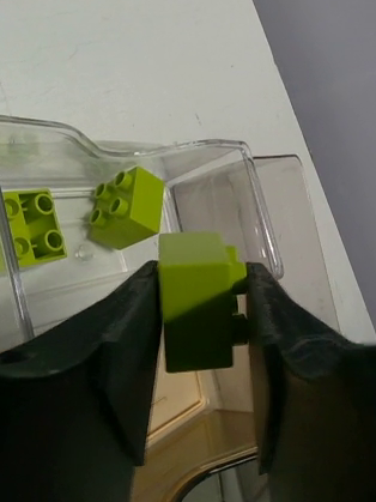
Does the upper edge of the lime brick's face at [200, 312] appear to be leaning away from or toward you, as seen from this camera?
toward me

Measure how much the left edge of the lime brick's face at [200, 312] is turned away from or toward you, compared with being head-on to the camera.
toward me by 4 degrees

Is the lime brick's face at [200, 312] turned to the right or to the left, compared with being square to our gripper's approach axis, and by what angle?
to the right by 9 degrees

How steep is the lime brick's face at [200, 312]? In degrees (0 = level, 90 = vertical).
52 degrees

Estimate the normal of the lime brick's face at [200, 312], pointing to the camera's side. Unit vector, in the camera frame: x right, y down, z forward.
x=0.04, y=0.21, z=-0.98

